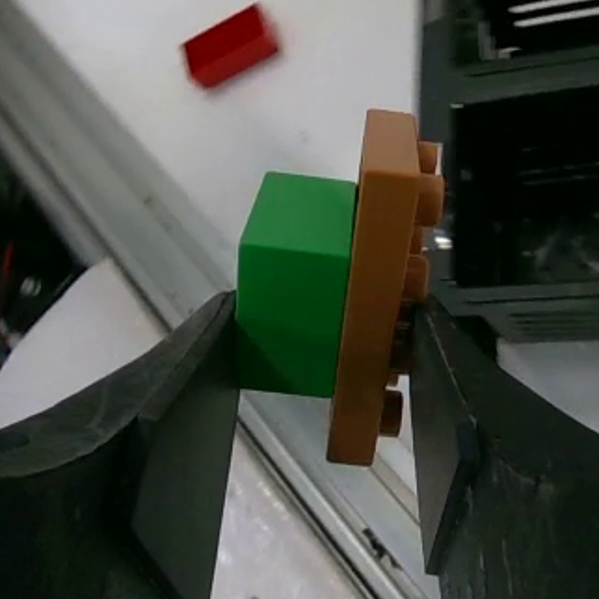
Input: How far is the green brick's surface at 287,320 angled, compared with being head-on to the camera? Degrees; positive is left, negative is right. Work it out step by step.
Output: Normal (right, down, forward): (-0.10, 0.54, -0.84)
Result: 8
